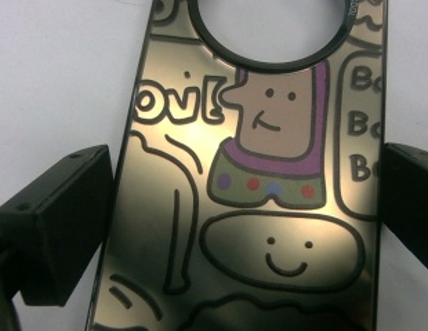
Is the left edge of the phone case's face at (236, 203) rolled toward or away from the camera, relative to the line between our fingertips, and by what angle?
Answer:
0°
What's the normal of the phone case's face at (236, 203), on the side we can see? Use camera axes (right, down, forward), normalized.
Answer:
(-0.02, -0.22, -0.98)
